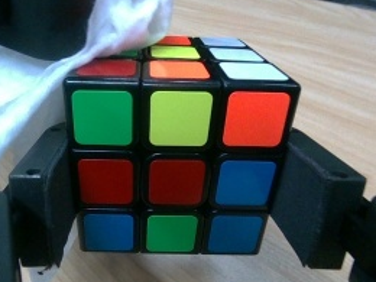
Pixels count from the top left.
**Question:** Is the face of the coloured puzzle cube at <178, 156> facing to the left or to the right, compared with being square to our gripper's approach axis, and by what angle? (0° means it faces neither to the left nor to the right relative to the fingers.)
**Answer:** 1° to the left

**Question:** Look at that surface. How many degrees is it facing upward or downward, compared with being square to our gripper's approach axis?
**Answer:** 7° downward

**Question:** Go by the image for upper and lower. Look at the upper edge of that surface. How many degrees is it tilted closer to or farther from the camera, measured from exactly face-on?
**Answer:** 29° closer to the camera

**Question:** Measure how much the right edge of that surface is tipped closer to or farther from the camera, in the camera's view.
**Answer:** 6° farther from the camera

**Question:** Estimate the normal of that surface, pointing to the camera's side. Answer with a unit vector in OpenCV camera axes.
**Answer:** x=0.13, y=0.44, z=-0.89

